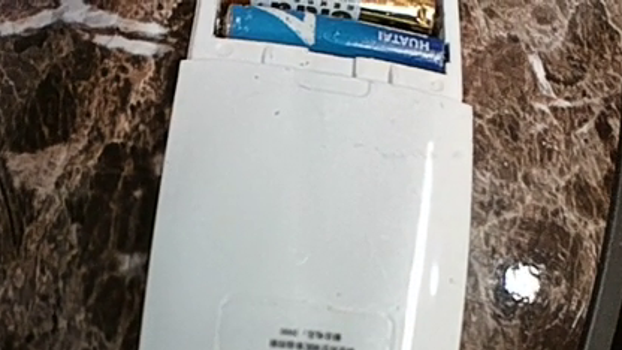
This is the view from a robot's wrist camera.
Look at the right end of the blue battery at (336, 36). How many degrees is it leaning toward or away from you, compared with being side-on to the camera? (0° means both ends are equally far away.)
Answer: 8 degrees away.
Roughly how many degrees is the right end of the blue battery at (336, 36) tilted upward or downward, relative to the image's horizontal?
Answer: 8 degrees down.
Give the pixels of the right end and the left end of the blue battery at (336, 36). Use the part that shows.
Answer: (447, 57) and (225, 25)
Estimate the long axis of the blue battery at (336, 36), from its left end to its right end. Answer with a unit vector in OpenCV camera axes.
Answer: x=0.99, y=0.11, z=0.11
